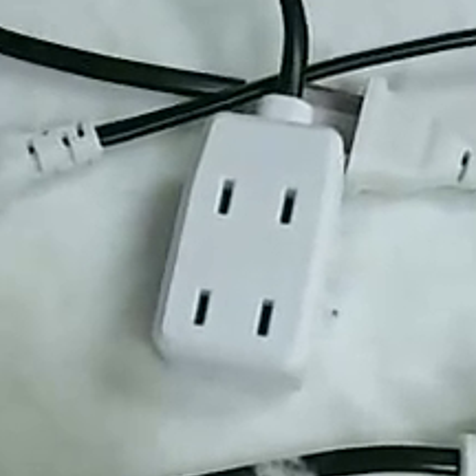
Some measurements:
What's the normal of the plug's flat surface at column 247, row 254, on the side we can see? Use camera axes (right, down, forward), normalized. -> [-0.14, -0.39, -0.91]
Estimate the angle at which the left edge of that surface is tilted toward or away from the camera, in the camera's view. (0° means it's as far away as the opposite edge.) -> Away from the camera by 8°
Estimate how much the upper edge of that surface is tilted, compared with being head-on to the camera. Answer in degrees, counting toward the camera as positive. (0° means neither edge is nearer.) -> -22
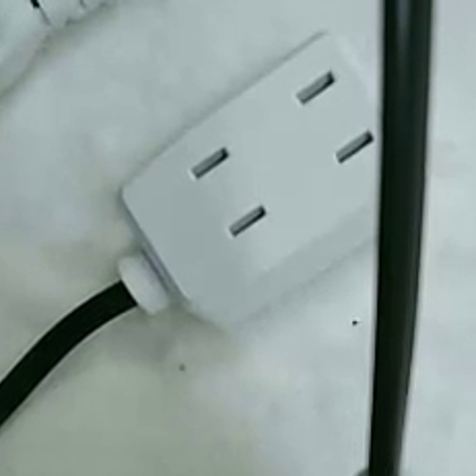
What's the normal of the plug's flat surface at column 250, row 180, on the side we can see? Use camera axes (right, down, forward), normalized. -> [-0.27, -0.22, -0.94]
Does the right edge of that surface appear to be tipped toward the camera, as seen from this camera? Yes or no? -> Yes
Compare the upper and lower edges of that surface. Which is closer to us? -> The lower edge
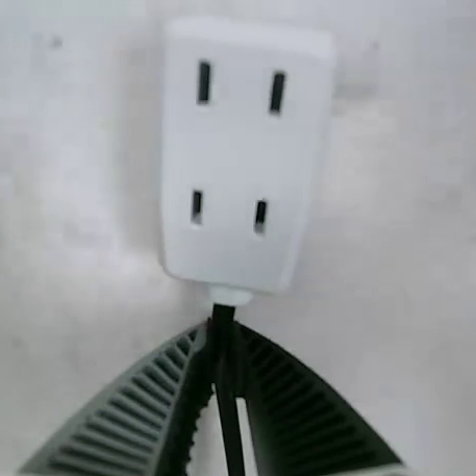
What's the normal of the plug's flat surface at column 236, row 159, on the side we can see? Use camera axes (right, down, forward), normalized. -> [-0.10, 0.49, -0.87]
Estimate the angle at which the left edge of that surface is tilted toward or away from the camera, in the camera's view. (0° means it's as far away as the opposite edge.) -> Away from the camera by 6°
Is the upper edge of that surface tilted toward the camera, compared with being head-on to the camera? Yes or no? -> Yes
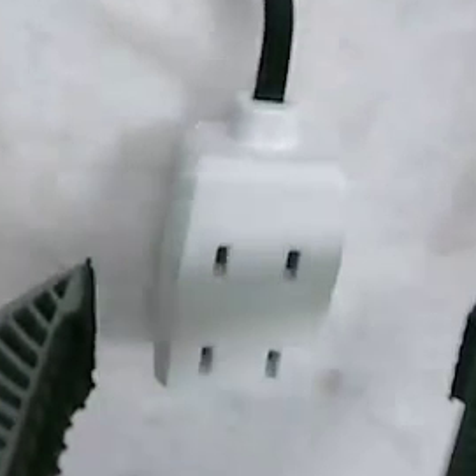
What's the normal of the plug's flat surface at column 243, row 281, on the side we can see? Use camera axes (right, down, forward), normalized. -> [0.16, 0.53, -0.83]
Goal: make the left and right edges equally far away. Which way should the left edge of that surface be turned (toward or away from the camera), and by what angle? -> Turn it away from the camera by 12°
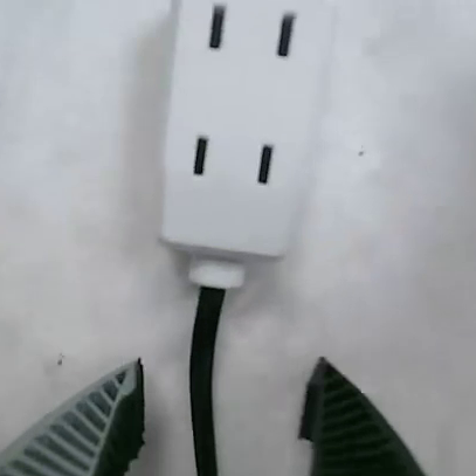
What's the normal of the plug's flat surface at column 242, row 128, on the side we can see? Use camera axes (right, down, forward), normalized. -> [0.05, 0.15, -0.99]
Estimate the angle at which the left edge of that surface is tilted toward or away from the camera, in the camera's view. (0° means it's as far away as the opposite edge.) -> Toward the camera by 3°
